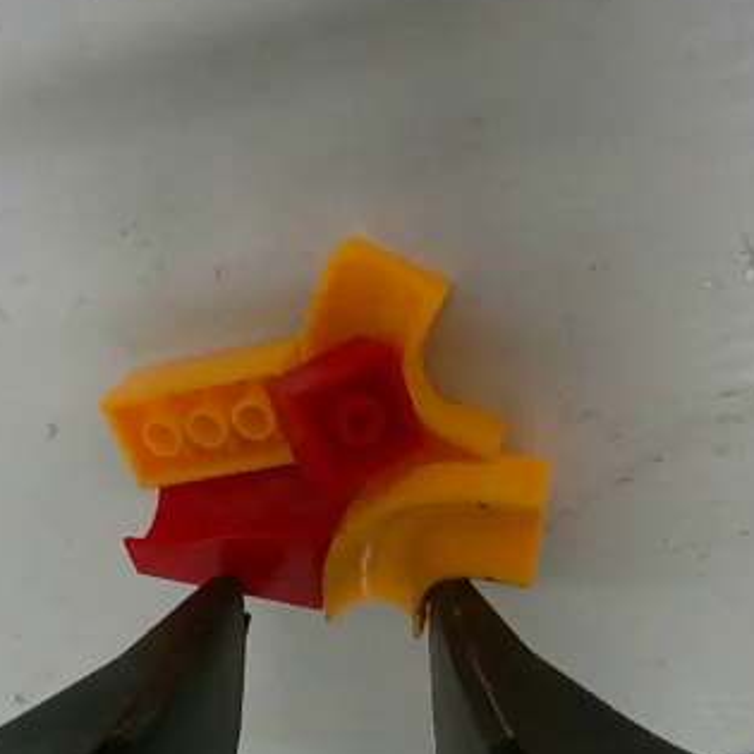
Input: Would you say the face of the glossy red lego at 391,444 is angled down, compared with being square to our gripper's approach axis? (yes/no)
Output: no
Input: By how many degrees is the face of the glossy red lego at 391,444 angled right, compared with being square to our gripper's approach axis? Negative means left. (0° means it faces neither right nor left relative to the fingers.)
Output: 13
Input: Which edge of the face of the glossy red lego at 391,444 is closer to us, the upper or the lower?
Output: upper
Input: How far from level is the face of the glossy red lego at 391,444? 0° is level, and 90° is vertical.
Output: 29°
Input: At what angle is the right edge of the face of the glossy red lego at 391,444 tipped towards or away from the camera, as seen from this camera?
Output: 12° away
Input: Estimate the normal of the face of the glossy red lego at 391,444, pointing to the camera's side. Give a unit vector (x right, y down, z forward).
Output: [0.19, 0.20, -0.96]
